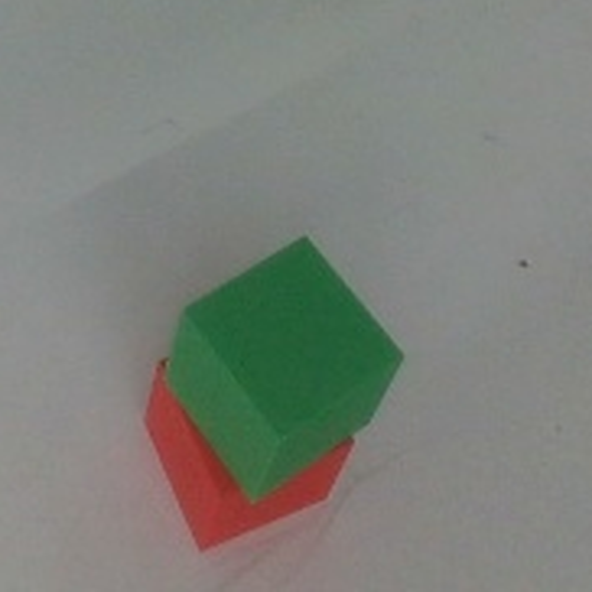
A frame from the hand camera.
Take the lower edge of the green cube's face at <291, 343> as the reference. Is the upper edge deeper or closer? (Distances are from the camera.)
deeper

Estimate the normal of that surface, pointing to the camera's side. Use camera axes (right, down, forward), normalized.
(0.10, -0.39, -0.91)

